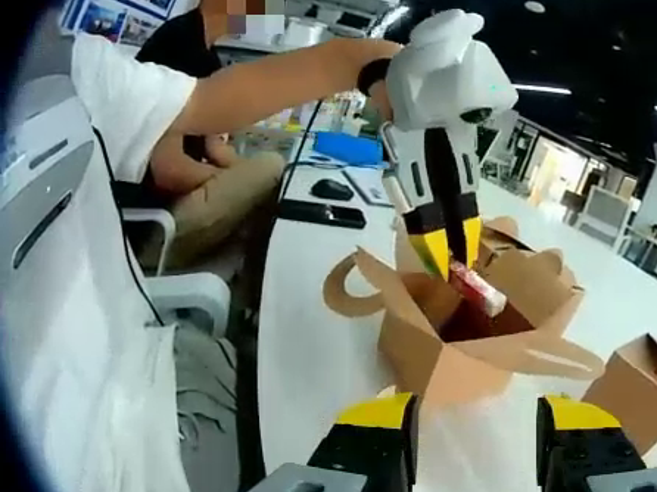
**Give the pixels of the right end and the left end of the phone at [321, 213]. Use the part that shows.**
[365, 219] and [278, 208]

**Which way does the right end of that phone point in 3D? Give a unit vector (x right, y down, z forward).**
[0.99, 0.11, 0.07]

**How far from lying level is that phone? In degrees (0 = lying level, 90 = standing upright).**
1°

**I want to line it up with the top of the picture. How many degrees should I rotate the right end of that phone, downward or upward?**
Turn it up by 8°

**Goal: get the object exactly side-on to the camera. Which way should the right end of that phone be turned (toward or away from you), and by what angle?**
Turn it toward me by 2°

